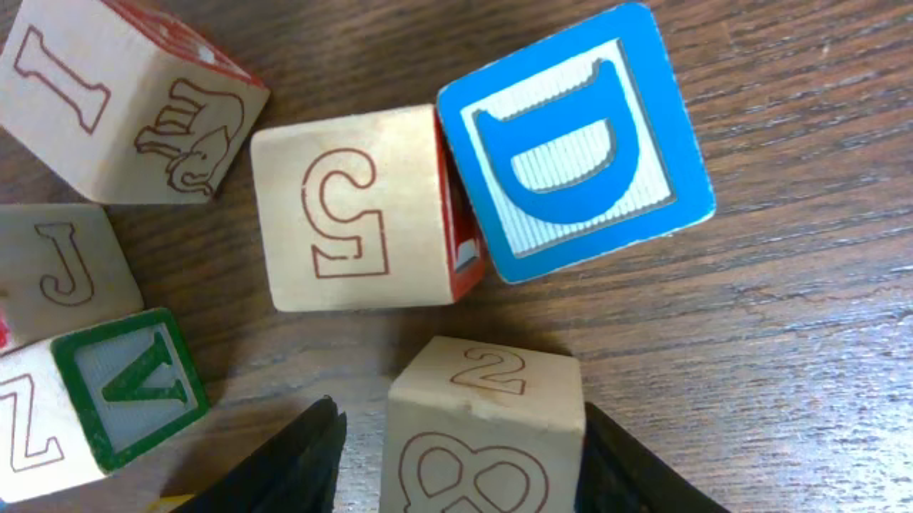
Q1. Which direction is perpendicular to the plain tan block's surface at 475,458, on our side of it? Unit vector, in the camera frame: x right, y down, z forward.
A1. [-0.17, 0.07, -0.98]

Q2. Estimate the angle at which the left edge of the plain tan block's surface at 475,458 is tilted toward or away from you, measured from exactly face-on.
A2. Away by 9 deg

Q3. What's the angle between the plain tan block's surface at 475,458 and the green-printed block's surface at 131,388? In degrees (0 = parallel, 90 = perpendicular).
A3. 86 deg

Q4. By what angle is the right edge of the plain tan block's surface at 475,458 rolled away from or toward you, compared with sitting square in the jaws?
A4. Toward by 10 deg

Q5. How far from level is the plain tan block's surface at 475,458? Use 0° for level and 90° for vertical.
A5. 4 deg

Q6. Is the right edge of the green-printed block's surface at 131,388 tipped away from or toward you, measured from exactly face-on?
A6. Away

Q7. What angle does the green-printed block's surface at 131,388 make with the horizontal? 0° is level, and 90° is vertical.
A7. 89 deg

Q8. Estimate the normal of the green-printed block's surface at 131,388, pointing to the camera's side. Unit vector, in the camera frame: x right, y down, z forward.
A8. [0.91, -0.33, -0.26]

